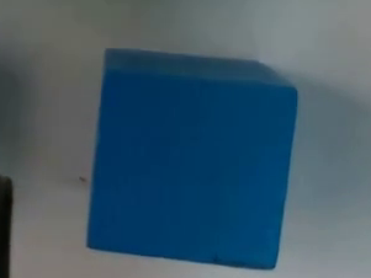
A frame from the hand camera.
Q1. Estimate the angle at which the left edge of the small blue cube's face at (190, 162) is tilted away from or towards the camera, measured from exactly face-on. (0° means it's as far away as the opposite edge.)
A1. towards the camera by 6 degrees

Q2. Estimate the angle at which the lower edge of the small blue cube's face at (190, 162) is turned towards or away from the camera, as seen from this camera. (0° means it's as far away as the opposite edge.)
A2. away from the camera by 12 degrees

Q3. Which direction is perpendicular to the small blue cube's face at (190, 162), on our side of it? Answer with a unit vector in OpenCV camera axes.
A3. x=0.09, y=0.18, z=-0.98

